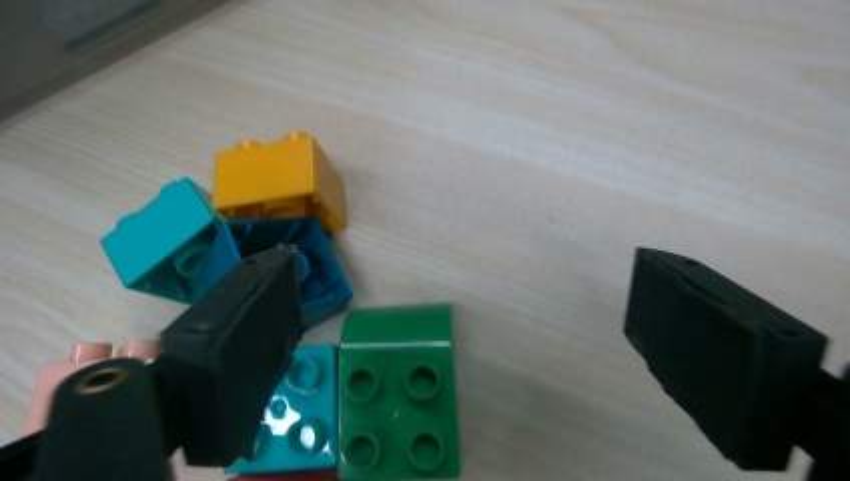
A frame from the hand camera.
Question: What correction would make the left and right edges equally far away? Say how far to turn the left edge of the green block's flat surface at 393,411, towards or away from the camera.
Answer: Turn it towards the camera by 8°

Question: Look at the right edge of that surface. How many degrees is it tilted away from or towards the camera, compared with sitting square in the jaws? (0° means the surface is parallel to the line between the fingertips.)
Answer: Towards by 4°

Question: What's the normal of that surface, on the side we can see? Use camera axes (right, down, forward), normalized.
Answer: (-0.07, -0.24, -0.97)

